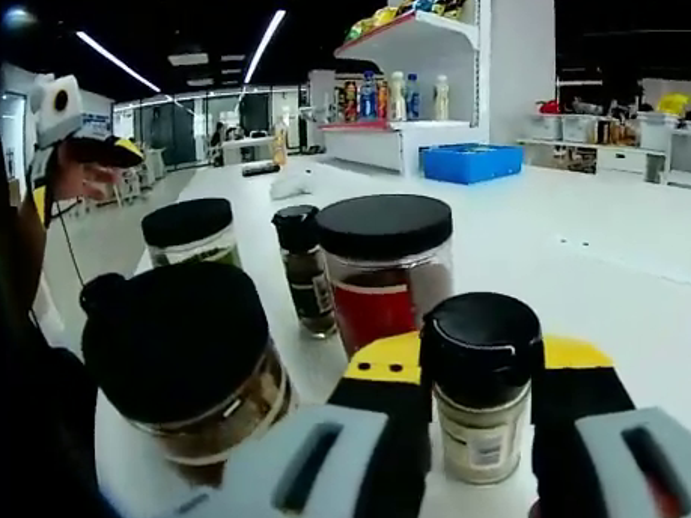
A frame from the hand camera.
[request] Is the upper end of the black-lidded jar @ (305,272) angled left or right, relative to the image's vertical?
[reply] Left.
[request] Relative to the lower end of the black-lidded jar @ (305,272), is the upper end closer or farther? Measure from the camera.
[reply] Closer.
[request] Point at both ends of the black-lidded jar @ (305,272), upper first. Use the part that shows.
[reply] (294,206) and (321,338)
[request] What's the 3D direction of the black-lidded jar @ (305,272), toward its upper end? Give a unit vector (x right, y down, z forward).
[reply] x=-0.12, y=-0.92, z=-0.38
